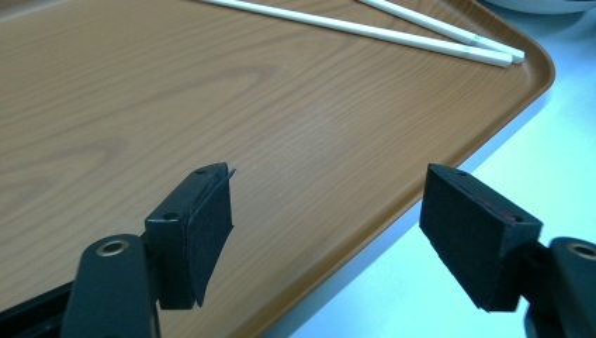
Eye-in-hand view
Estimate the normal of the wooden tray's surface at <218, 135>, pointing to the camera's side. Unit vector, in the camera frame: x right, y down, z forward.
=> [0.08, -0.46, -0.88]
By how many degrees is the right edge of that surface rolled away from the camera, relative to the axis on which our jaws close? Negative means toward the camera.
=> 5
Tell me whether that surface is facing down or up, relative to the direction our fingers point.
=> up
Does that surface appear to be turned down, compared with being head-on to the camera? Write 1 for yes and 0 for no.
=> 0
